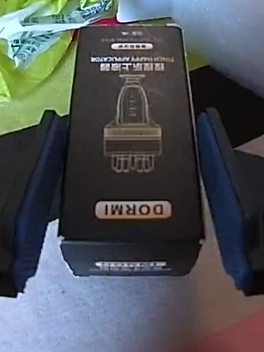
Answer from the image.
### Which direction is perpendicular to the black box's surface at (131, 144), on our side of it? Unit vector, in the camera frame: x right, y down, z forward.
(-0.01, -0.53, -0.85)

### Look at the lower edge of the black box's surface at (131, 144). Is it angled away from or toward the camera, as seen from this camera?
toward

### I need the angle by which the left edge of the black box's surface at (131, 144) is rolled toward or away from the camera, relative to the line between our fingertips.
away by 2 degrees

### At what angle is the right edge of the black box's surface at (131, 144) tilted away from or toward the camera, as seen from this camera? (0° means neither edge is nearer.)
toward by 1 degree

